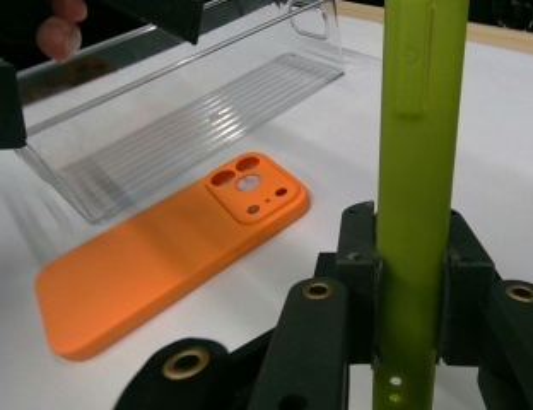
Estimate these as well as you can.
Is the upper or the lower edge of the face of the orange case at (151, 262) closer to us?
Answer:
lower
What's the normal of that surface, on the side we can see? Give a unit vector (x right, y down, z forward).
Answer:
(-0.31, -0.68, -0.66)
